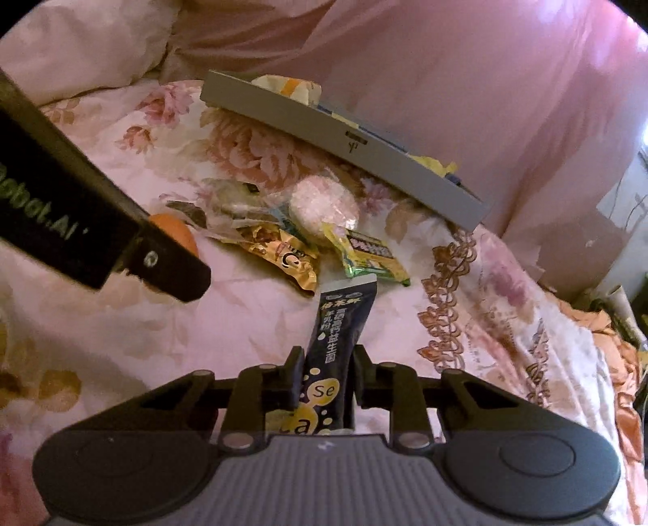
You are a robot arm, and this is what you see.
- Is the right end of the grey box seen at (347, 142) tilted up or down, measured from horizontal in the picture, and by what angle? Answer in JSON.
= {"direction": "down", "degrees": 27}
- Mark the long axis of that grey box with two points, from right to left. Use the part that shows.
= (480, 223) and (203, 83)
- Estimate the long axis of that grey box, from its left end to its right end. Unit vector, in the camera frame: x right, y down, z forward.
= [0.89, 0.45, 0.09]
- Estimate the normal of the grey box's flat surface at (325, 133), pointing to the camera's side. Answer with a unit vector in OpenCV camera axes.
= [-0.22, 0.58, -0.78]
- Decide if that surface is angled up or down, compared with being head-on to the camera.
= down
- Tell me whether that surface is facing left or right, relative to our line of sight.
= left
